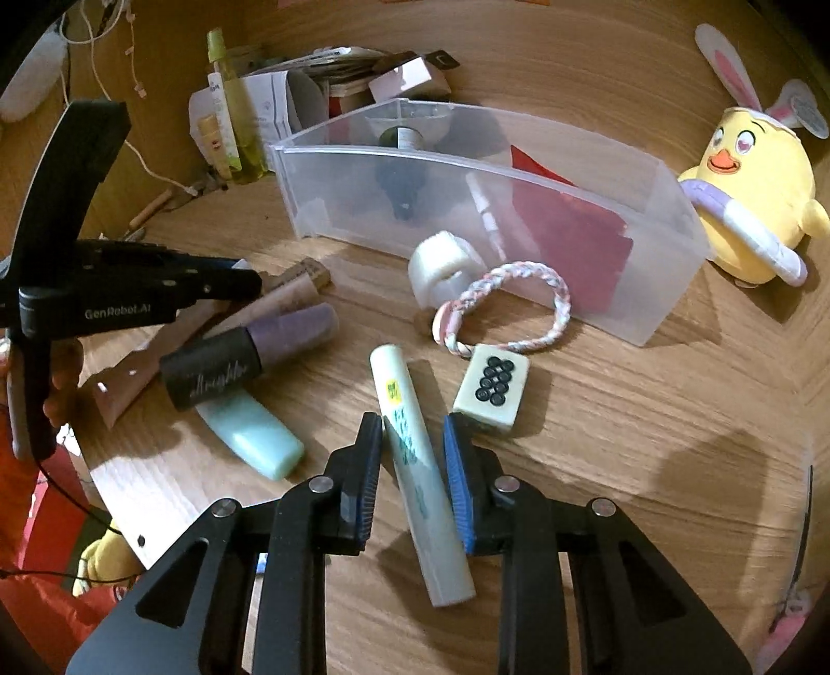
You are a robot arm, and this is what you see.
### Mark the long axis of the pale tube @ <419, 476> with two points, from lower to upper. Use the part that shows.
<454, 604> and <386, 344>

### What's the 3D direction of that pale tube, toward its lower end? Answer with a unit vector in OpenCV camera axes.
(0.23, 0.71, -0.66)

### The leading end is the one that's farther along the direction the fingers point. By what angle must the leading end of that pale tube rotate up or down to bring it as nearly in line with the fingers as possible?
turn it 34° down

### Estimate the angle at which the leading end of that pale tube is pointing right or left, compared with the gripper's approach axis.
15° left

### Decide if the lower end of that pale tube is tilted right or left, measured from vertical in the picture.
right

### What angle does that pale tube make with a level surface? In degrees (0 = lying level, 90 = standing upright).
3°

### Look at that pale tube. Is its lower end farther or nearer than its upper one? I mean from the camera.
nearer

